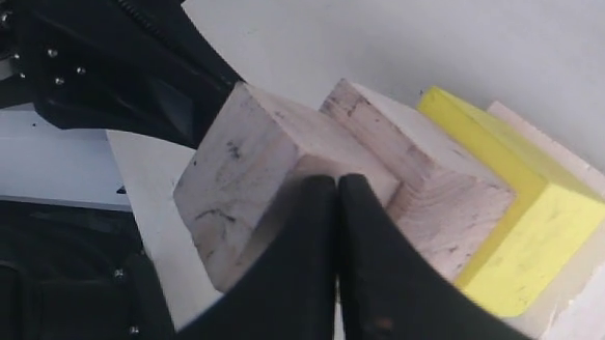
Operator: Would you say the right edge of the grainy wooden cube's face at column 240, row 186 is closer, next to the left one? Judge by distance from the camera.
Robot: yes
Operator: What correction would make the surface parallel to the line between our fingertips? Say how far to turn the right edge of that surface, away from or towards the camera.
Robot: turn it 44° away from the camera
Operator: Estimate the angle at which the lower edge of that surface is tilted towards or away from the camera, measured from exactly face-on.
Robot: 10° towards the camera
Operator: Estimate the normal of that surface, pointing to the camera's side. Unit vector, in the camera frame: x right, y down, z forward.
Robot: (-0.72, -0.11, -0.69)
